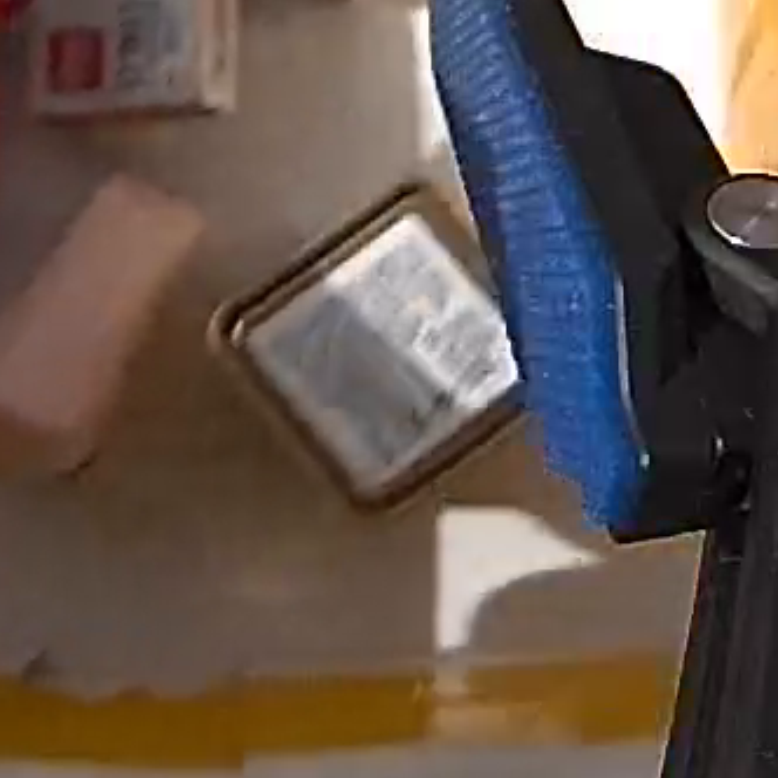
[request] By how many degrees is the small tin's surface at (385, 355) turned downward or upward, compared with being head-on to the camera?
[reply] 1° up.
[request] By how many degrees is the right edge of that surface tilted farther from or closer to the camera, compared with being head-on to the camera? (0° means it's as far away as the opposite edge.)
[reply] 4° farther.
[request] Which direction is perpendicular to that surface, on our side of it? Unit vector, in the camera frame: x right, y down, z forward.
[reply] [0.07, 0.01, -1.00]
